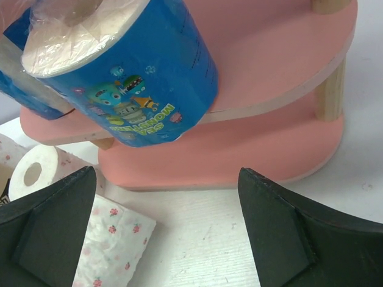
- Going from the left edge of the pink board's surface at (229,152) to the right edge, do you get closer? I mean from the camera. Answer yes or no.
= yes
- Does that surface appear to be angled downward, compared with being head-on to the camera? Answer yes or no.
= no
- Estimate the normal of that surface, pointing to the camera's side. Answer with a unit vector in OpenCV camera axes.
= [-0.39, -0.44, -0.81]
